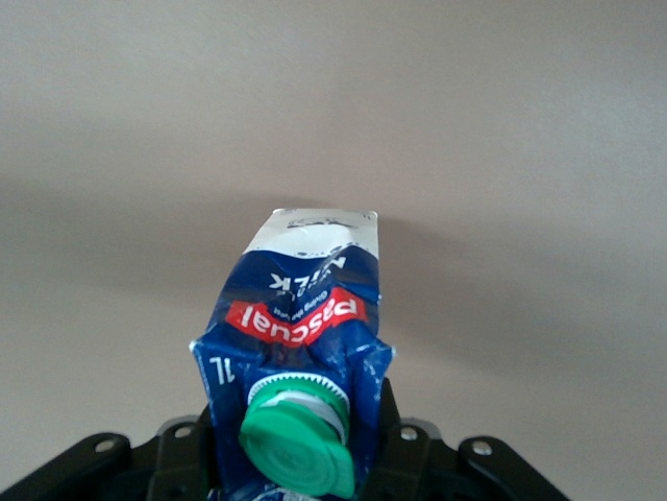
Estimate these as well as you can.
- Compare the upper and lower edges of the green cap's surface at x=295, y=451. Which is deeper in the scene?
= Lower
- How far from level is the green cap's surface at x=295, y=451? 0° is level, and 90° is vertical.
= 14°
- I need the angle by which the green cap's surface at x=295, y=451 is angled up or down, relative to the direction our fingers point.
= 11° down
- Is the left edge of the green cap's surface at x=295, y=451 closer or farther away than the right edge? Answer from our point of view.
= Farther away
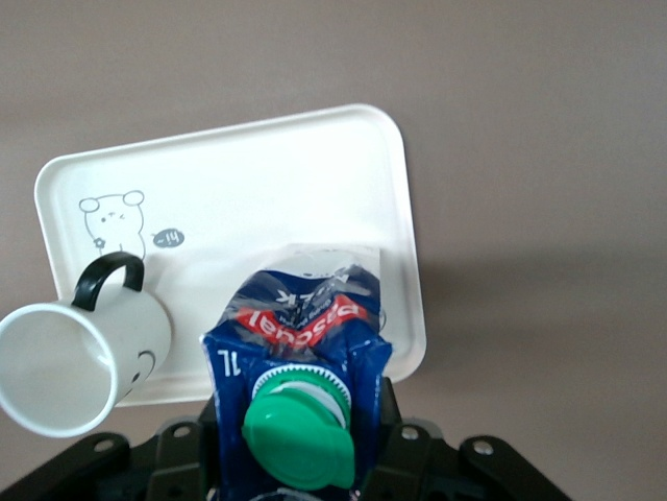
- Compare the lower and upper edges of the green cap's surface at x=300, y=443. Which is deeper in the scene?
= Lower
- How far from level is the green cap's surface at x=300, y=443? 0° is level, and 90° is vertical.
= 8°
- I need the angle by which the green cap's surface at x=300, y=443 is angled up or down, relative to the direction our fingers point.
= 5° down
